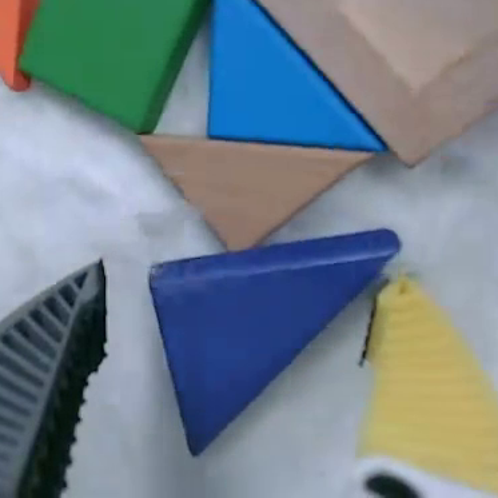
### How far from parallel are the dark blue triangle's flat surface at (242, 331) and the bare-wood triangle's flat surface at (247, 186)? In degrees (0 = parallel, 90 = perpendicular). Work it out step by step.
Normal (right, down, forward): (0.03, 0.33, -0.94)
Other normal: (-0.27, 0.31, -0.91)
Result: 17°.

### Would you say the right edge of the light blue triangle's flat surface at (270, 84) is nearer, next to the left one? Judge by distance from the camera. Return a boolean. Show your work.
Normal (right, down, forward): (-0.20, 0.22, -0.96)
Result: True

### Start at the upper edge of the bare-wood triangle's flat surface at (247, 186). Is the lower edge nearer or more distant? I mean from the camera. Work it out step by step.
Normal (right, down, forward): (-0.27, 0.31, -0.91)
Result: More distant.

